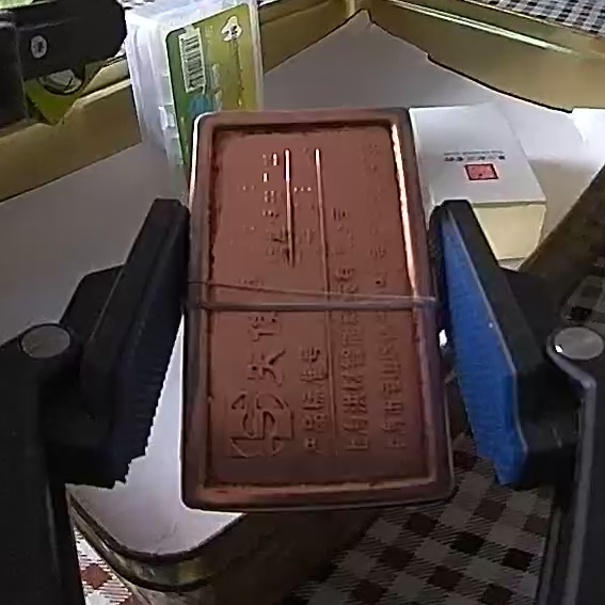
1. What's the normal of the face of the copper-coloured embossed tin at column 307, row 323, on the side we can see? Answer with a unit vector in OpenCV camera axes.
x=-0.02, y=-0.32, z=-0.95
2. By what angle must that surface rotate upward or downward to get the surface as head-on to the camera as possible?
Turn it 17 deg down
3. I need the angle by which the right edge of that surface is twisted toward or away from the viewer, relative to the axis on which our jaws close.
1 deg toward
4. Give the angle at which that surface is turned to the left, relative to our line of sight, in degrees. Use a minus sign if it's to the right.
1
